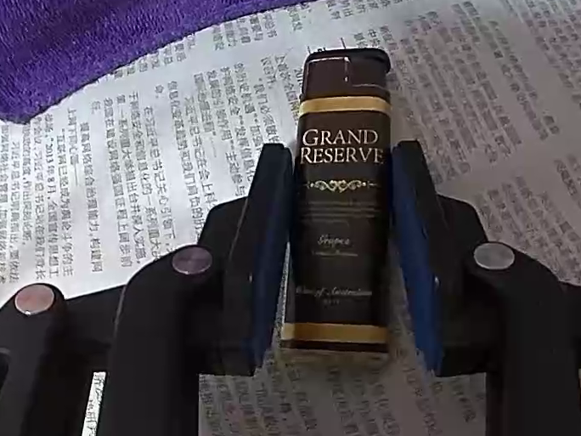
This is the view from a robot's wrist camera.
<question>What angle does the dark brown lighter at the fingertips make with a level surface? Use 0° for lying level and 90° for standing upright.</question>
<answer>5°</answer>
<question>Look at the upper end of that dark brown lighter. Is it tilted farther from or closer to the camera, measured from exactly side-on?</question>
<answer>farther</answer>
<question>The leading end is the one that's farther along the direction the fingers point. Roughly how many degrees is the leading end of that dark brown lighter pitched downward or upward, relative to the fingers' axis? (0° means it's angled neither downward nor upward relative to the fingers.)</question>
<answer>41° up</answer>
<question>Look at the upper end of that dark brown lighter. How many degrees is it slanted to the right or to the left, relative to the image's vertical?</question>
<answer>4° right</answer>
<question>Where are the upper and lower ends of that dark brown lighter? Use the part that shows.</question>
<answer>349,47 and 330,352</answer>
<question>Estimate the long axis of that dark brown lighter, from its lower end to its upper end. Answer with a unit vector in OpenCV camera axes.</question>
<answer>[0.10, -0.97, 0.21]</answer>
